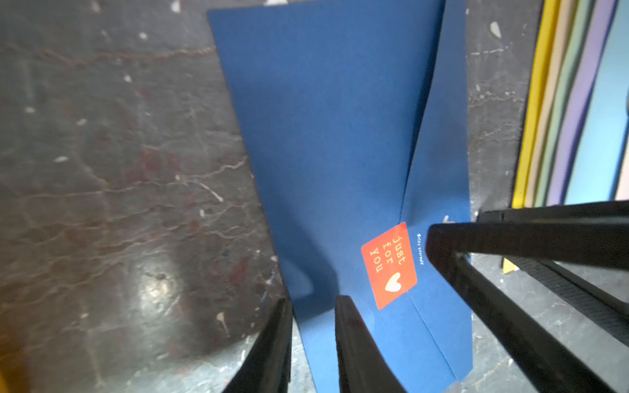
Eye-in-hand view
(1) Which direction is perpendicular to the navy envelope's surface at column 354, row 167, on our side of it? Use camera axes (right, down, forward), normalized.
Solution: x=0.34, y=0.21, z=-0.92
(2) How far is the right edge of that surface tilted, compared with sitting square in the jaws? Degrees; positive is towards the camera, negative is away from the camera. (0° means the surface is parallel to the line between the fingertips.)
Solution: -19
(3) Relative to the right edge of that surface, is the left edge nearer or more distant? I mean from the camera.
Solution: Nearer.
